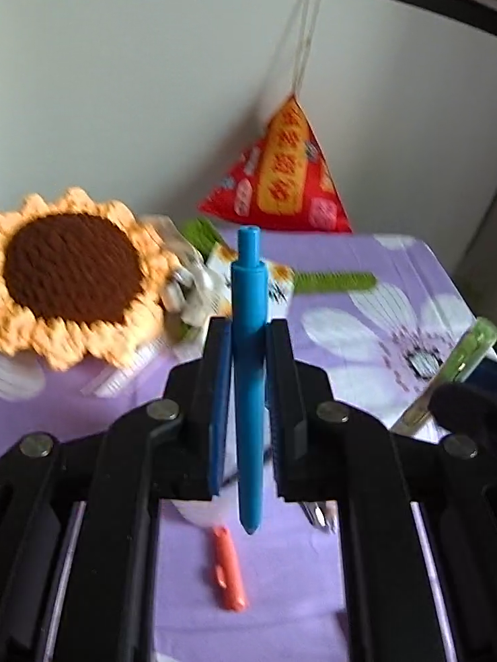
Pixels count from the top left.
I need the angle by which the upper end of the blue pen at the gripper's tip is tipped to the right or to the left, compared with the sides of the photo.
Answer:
0°.
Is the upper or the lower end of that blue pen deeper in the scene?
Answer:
The lower end.
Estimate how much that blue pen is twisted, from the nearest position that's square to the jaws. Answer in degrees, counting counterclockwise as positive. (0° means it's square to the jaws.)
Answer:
0
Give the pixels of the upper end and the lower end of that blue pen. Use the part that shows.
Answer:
column 249, row 226 and column 250, row 533
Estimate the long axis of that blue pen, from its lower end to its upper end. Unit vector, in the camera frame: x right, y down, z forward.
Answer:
x=0.00, y=-0.87, z=-0.49
